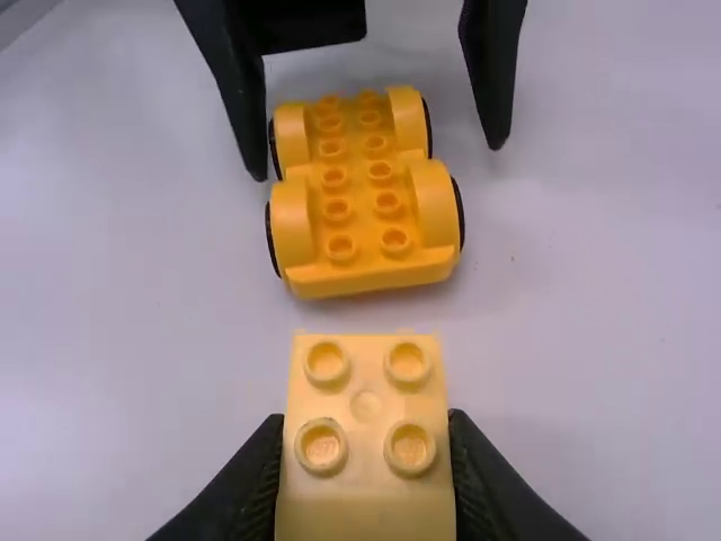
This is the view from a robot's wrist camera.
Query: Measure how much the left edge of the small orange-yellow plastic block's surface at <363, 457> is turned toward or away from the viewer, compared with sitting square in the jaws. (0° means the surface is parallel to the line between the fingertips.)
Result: Away from the viewer by 1 deg
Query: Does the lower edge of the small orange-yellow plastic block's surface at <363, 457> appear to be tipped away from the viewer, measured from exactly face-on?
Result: No
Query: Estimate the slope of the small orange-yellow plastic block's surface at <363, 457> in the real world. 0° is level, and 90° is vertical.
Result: 7 deg
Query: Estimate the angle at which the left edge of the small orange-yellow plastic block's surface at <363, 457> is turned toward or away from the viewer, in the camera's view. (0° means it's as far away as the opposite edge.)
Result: Away from the viewer by 2 deg
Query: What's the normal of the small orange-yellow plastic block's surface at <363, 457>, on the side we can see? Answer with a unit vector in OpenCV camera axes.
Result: [-0.04, -0.55, -0.84]
